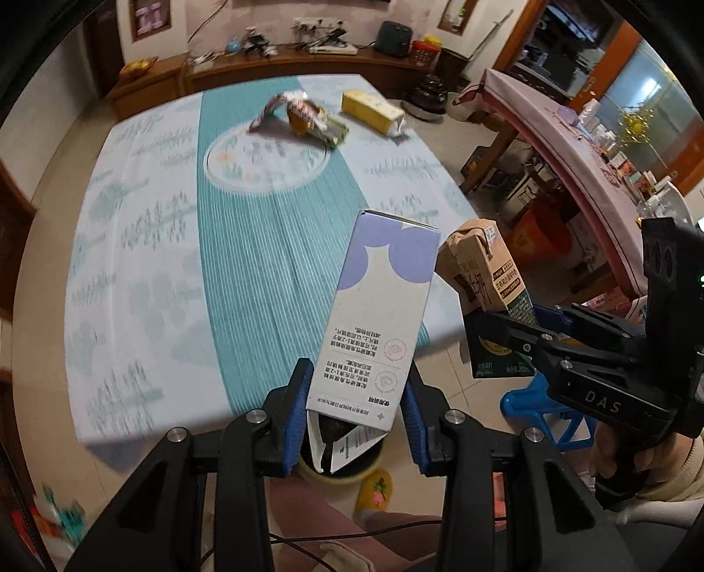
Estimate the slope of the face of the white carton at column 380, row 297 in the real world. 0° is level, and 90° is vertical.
20 degrees
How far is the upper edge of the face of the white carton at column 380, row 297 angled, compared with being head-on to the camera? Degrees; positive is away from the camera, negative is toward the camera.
7
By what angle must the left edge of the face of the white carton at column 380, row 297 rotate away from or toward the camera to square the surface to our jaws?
turn it 4 degrees toward the camera
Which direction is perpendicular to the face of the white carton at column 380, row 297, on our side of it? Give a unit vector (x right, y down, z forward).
[-0.05, -0.16, -0.99]
